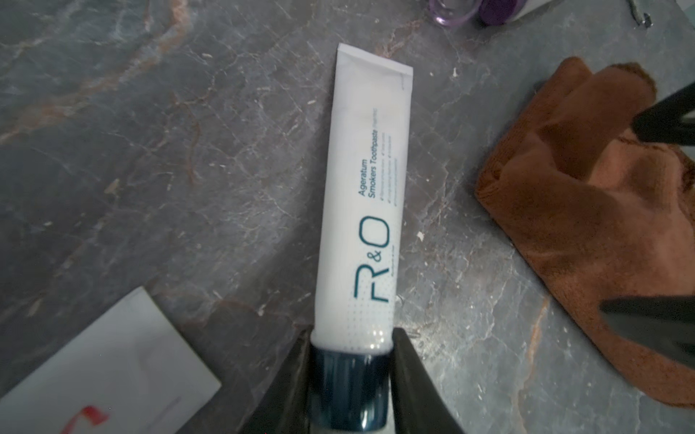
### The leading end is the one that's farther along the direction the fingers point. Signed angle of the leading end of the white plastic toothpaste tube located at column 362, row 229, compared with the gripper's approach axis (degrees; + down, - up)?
-35

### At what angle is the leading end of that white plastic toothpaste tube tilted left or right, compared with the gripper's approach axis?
7 deg right

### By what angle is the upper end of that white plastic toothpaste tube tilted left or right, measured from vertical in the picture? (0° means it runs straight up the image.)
4 deg right

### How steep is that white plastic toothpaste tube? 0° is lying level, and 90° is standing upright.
13 deg

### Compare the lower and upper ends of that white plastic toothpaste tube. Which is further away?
Upper

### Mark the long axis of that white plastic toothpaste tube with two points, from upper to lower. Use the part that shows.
column 377, row 45 and column 347, row 430

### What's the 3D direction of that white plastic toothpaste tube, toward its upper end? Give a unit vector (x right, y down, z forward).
[0.10, -0.89, 0.45]

